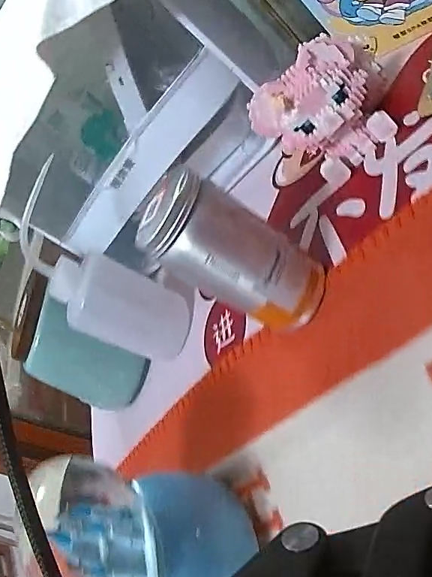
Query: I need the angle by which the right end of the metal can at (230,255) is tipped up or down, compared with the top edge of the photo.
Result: Down by 34°
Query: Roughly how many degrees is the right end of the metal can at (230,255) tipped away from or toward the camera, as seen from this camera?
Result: Away from the camera by 23°
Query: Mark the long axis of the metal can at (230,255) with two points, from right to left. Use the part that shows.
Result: (315,309) and (148,197)
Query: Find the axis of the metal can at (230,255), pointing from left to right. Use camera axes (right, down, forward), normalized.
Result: (0.81, 0.44, 0.38)
